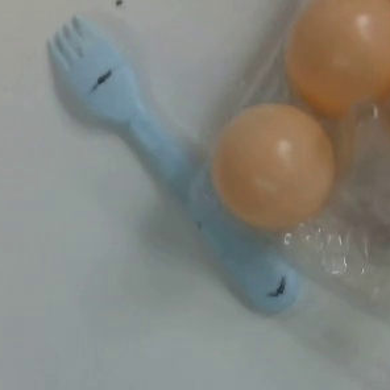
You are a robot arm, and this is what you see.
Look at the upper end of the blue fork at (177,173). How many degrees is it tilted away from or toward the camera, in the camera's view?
23° away

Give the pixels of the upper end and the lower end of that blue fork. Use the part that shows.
(58,31) and (290,306)

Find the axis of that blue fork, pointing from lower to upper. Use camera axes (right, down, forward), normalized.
[-0.61, -0.71, 0.34]

